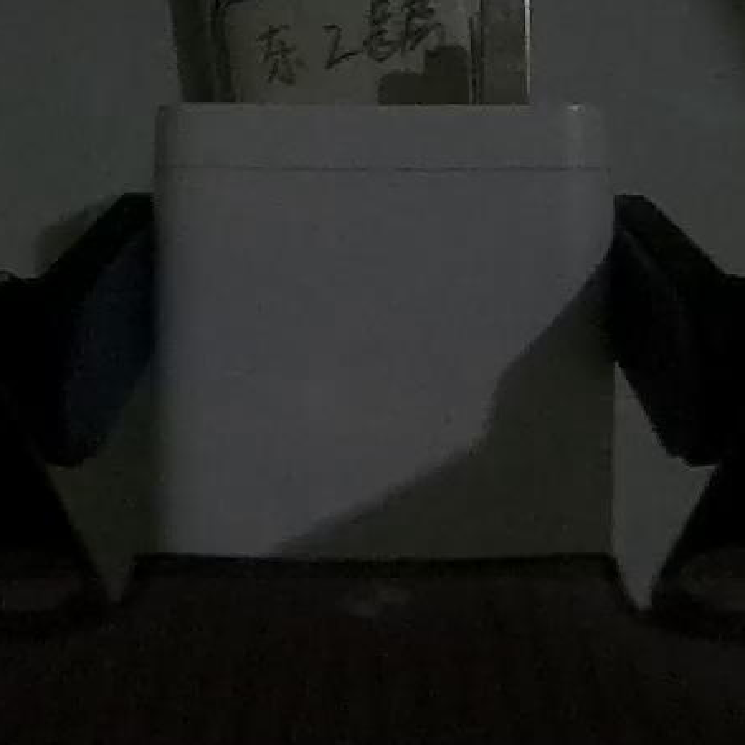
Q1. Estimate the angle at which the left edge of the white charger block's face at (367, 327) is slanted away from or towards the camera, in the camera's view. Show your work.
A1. Normal (right, down, forward): x=0.02, y=0.19, z=-0.98
Result: Towards by 1 degree

